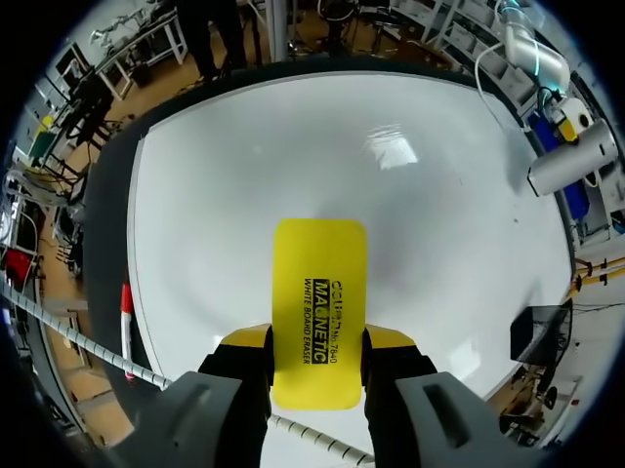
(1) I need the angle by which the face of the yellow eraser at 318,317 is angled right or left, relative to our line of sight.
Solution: right by 2 deg
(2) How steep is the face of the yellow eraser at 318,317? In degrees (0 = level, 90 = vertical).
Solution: 2 deg
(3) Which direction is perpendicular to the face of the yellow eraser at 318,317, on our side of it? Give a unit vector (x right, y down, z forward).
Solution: (0.00, -0.22, -0.98)
